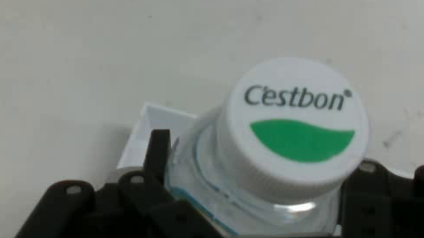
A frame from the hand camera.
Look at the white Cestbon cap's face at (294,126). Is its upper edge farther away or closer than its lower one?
farther away

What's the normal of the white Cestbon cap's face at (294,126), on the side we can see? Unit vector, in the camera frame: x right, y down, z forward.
x=0.05, y=-0.47, z=-0.88

